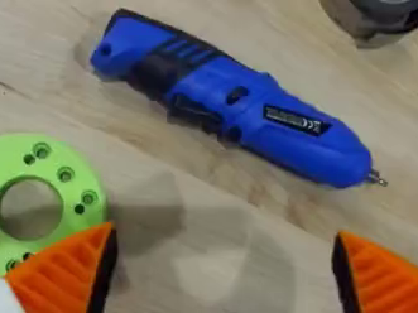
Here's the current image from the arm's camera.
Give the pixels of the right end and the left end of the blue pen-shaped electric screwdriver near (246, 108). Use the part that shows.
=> (384, 184) and (103, 30)
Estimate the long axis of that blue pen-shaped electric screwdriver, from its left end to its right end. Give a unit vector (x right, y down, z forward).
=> (0.88, 0.45, 0.17)
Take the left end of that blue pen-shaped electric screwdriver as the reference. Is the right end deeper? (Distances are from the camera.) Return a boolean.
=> true
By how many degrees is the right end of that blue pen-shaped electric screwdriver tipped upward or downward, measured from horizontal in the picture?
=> downward by 29°
